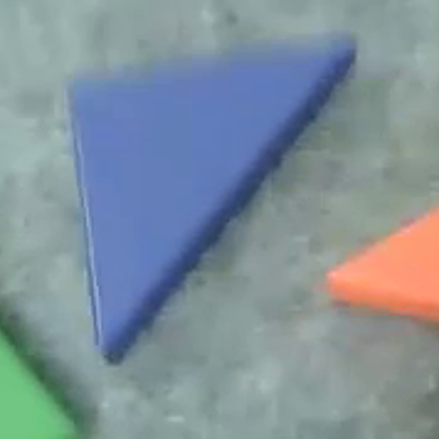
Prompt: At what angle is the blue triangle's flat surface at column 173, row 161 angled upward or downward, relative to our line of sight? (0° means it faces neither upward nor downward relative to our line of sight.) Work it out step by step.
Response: Normal (right, down, forward): [-0.09, -0.43, -0.90]
Result: 28 degrees upward.

